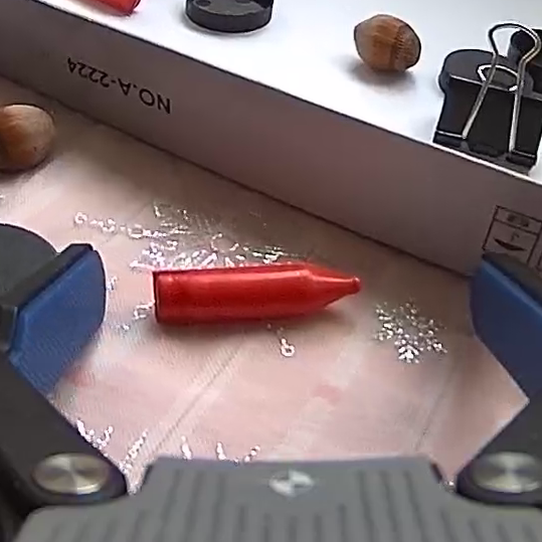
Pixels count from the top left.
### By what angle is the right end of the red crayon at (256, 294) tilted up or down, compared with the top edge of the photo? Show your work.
Ends: right (361, 285); left (151, 301)
Result: up by 5°

